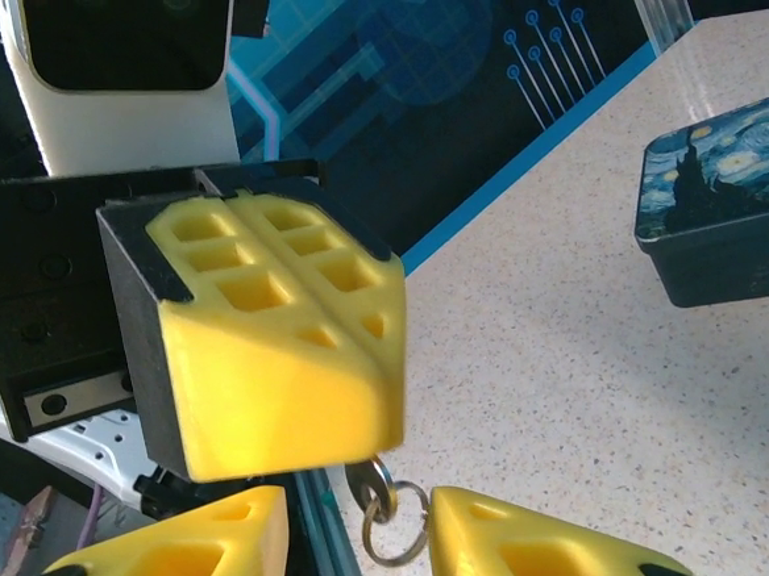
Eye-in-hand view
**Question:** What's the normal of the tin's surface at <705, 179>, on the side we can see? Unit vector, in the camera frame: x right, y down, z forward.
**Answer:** x=-0.58, y=-0.66, z=-0.47

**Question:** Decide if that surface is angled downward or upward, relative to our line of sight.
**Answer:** up

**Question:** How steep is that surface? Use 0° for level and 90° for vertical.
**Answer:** 1°

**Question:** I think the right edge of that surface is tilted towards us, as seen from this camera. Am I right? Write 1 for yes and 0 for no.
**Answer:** 1

